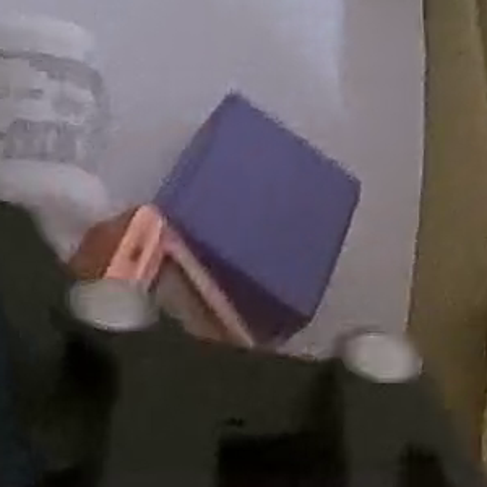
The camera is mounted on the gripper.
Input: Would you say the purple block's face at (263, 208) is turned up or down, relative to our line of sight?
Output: Up
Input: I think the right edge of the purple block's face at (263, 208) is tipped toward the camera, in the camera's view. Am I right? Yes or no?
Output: No
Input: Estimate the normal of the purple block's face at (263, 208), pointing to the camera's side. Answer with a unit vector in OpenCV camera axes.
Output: x=0.51, y=-0.45, z=-0.73
